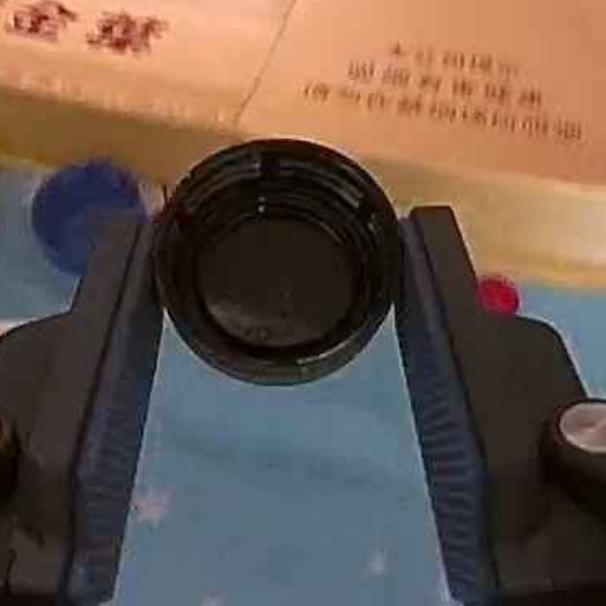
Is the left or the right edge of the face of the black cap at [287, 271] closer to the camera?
the right edge
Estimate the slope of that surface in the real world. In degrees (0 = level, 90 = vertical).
34°
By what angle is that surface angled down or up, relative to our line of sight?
down by 4°
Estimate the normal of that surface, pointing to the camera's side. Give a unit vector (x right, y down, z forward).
[-0.13, 0.09, -0.99]
